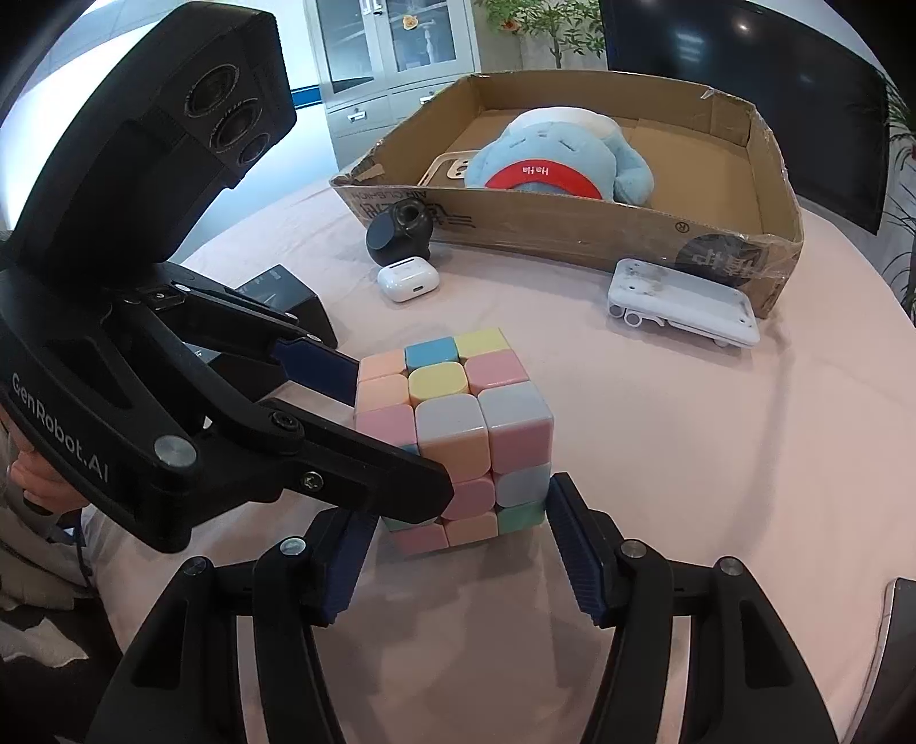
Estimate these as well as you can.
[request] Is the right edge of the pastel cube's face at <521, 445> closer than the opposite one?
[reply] Nope
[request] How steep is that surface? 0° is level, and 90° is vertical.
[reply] 77 degrees
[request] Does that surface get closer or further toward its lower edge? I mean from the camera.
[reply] Further
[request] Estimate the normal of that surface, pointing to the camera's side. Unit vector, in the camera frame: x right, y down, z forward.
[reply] (0.16, 0.49, -0.86)
